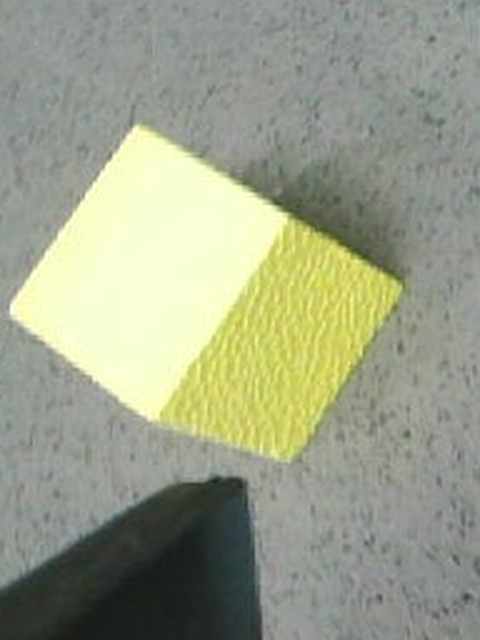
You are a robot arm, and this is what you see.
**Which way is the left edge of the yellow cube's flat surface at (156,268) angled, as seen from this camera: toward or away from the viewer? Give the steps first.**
Normal (right, down, forward): [-0.57, -0.29, -0.77]
Result: away from the viewer

